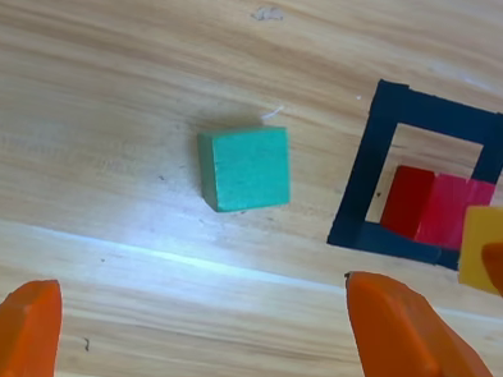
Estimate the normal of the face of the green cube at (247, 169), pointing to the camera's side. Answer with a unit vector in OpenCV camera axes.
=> (0.28, 0.15, -0.95)
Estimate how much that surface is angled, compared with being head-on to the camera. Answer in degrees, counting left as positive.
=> -16
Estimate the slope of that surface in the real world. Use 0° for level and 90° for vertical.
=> 0°
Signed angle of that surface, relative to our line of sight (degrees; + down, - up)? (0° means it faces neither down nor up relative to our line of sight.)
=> 7
